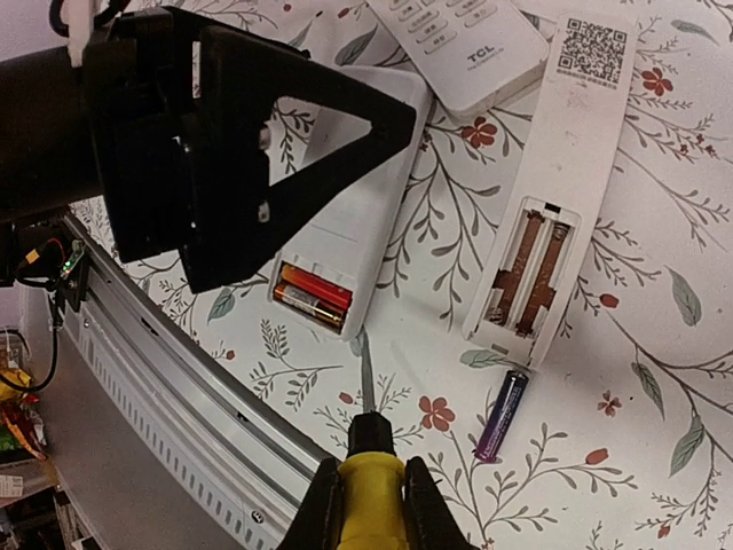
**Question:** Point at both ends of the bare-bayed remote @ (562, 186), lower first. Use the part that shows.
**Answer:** (503, 360) and (599, 4)

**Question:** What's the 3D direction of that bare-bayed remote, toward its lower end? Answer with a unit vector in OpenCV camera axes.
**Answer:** [-0.25, 0.94, 0.24]

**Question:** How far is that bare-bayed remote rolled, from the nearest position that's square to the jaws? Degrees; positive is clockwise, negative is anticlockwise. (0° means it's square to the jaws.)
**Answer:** 16

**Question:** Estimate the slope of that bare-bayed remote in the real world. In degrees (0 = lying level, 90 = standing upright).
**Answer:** 5 degrees.

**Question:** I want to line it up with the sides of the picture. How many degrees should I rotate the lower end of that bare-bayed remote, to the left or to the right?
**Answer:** Turn it 15 degrees right.

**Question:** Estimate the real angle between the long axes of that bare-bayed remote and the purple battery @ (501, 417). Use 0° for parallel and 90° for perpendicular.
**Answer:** 5 degrees.

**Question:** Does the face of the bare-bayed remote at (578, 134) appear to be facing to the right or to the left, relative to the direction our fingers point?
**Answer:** Left.

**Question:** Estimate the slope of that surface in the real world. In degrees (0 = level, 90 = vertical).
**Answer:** 1 degree.

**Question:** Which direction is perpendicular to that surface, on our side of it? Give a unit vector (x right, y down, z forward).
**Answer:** [-0.47, 0.02, -0.88]

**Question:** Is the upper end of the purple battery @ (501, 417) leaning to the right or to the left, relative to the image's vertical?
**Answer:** Right.

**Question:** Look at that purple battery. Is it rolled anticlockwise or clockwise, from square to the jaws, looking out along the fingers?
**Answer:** Clockwise.

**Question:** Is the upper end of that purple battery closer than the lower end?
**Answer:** Yes.

